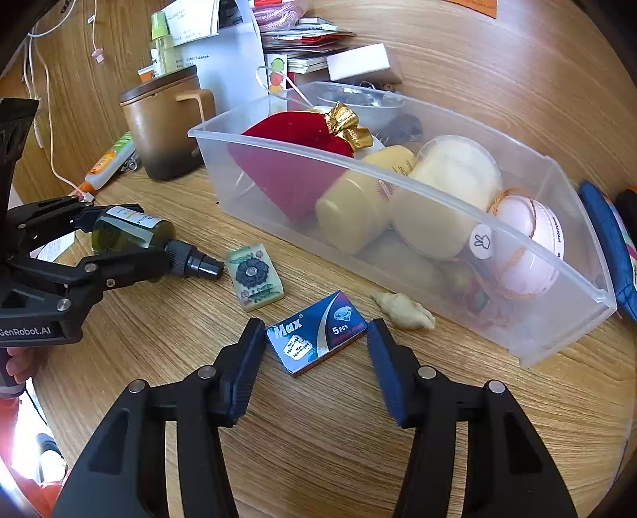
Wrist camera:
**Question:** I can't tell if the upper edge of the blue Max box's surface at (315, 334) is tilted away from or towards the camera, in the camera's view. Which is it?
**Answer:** away from the camera

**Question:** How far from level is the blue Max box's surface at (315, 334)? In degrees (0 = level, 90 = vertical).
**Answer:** 5°

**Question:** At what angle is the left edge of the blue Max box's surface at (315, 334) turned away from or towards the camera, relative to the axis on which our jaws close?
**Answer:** towards the camera by 3°

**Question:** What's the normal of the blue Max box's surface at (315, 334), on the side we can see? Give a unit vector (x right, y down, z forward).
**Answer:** x=0.06, y=-0.56, z=-0.82

